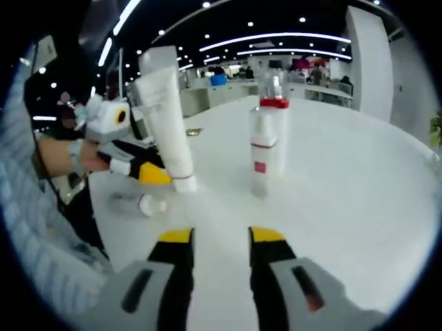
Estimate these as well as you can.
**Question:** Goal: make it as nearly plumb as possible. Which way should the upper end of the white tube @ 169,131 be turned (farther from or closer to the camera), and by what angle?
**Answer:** 0 degrees.

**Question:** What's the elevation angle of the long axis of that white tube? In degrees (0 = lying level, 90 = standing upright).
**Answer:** 89 degrees.

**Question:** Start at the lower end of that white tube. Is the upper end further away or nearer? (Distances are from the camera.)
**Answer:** Nearer.

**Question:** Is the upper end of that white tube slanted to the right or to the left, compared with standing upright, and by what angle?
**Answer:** 1 degree to the right.

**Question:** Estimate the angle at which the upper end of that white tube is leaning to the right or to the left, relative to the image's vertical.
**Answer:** 15 degrees to the left.

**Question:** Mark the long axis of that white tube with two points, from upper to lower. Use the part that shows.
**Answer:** 155,70 and 188,192

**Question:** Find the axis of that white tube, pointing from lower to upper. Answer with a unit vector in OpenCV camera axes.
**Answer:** (-0.12, -0.82, -0.56)

